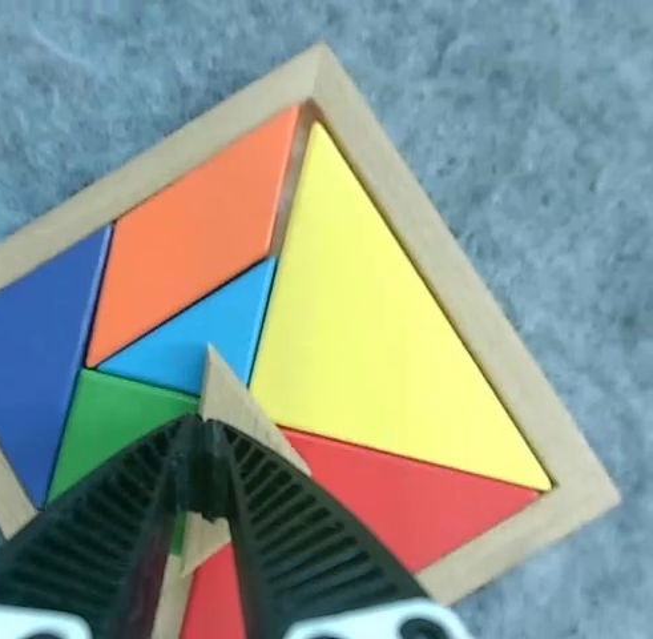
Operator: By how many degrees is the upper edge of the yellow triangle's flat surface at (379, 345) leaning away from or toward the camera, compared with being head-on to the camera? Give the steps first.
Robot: Normal (right, down, forward): (0.10, -0.04, -0.99)
Result: 0°
